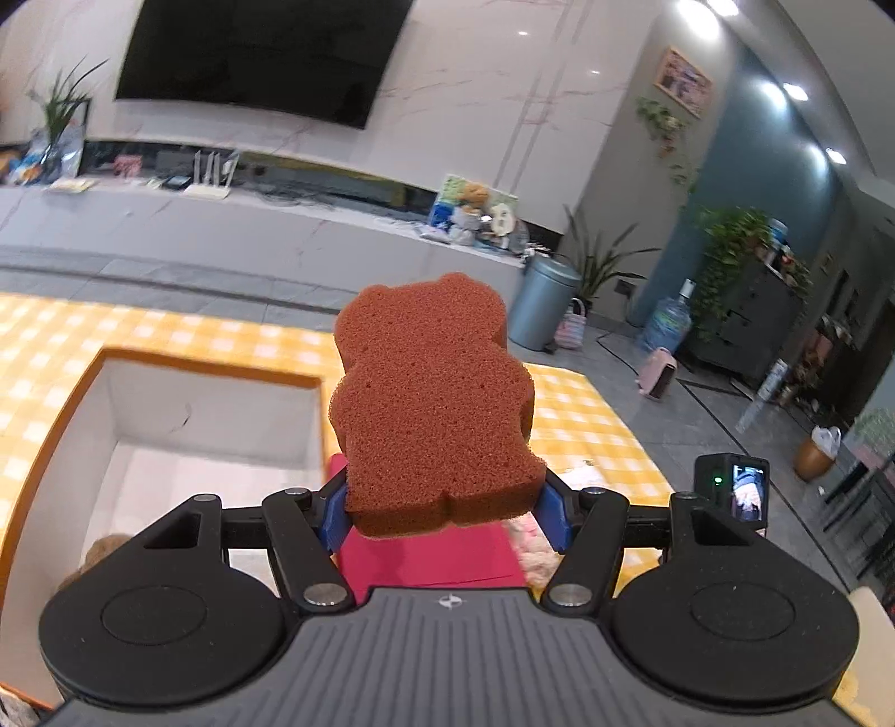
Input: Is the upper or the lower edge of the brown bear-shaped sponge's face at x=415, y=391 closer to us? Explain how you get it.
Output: Normal (right, down, forward): x=-0.01, y=-0.55, z=-0.83
Result: the lower edge
